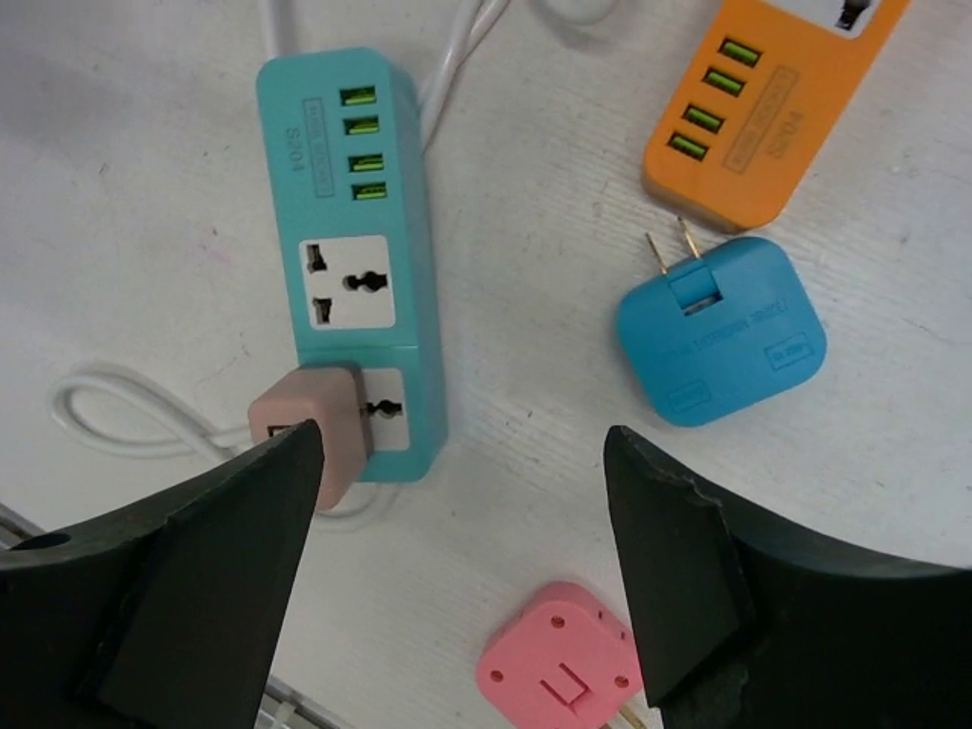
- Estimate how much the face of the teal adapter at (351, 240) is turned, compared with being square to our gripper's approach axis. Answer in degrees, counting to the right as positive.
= -10
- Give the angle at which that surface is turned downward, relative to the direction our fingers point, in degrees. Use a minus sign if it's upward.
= -35
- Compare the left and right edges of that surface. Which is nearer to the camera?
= Right
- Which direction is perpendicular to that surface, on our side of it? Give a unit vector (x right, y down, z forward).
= x=-0.15, y=0.25, z=-0.96
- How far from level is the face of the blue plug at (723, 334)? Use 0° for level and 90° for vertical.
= 2°
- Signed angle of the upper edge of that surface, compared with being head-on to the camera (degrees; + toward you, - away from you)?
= 5
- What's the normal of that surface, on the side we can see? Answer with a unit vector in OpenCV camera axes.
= x=-0.25, y=0.13, z=-0.96
